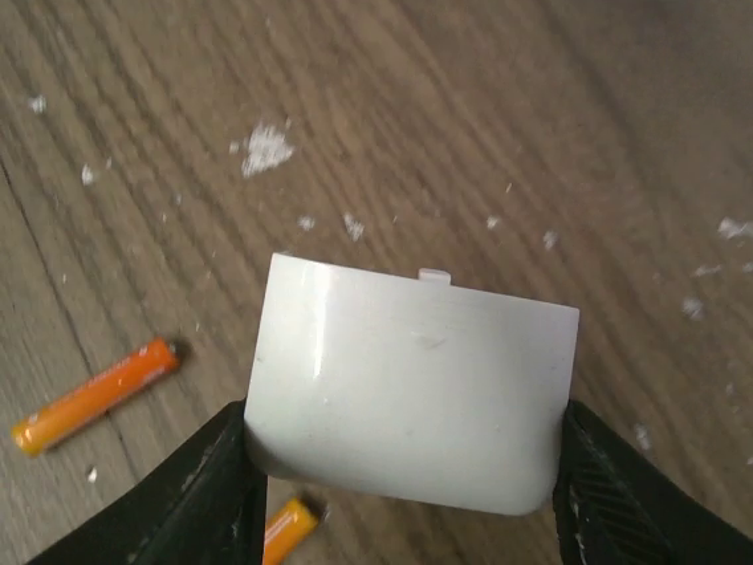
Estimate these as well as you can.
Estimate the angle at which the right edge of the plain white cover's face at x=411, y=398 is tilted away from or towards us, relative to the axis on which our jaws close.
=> Away by 6 degrees
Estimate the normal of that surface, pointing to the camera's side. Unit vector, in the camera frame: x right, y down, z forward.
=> x=0.00, y=-0.02, z=-1.00
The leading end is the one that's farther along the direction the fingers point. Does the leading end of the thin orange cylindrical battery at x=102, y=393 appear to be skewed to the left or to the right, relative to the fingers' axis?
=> Right
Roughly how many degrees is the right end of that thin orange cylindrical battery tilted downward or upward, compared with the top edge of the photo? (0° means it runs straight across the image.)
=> Up by 32 degrees
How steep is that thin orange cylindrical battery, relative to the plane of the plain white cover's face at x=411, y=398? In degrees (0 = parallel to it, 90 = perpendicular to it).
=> 14 degrees
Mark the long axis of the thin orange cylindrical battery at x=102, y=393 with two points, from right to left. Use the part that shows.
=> x=172, y=348 and x=18, y=446
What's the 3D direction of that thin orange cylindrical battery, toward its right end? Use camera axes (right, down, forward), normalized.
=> x=0.80, y=-0.55, z=0.25
